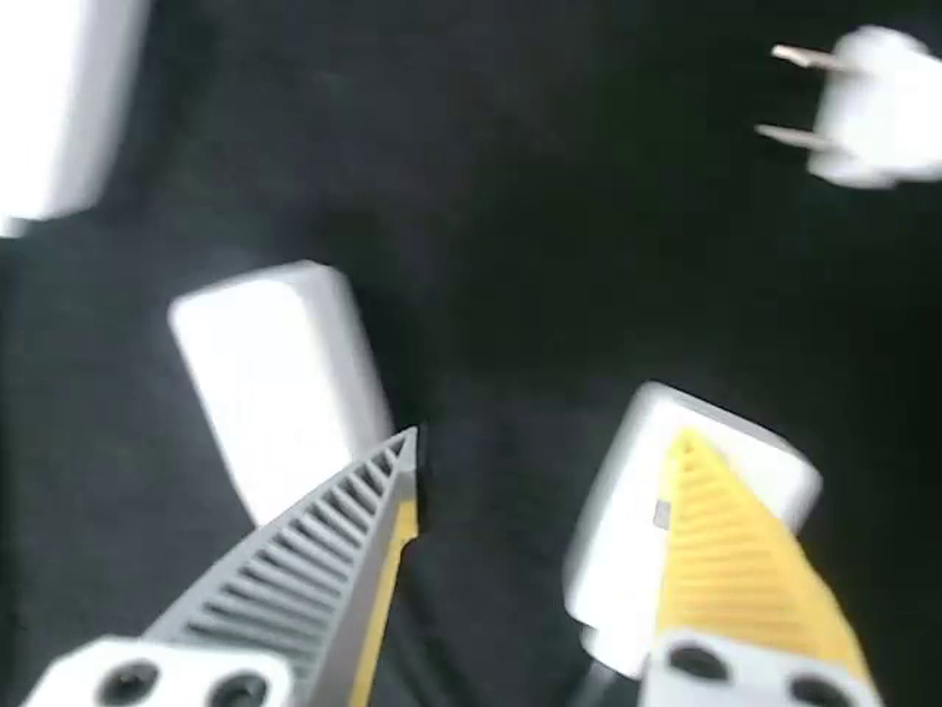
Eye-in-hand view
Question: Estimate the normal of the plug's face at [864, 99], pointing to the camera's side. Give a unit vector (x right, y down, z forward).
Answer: [-0.29, 0.24, -0.93]

